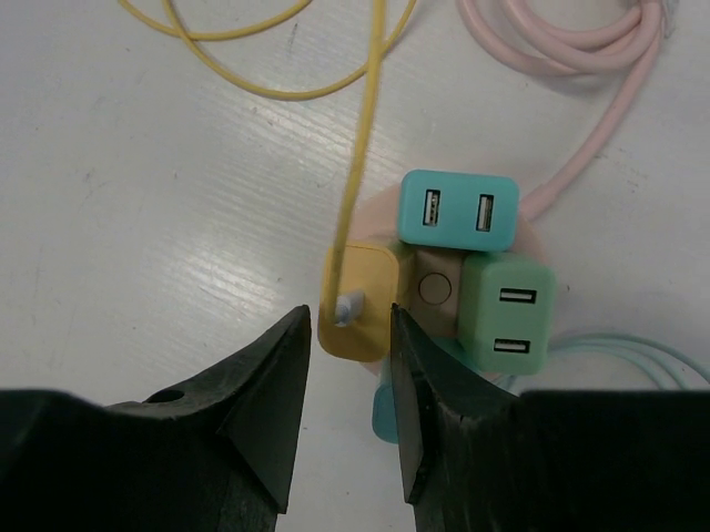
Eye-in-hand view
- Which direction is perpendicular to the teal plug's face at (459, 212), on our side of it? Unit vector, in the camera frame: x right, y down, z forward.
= (-0.11, 0.09, -0.99)
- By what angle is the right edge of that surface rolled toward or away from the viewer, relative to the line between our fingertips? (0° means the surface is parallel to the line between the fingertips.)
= 4 deg toward
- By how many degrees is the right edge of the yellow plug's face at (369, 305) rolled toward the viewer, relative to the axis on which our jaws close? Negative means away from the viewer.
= 6
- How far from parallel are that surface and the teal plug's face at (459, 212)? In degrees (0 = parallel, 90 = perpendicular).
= 4 deg
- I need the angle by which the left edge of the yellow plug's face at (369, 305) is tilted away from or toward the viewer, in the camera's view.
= 6 deg away
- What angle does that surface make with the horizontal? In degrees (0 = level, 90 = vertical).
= 2 deg
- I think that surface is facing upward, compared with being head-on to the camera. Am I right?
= Nope
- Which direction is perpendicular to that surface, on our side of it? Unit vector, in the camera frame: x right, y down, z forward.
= (-0.13, 0.15, -0.98)
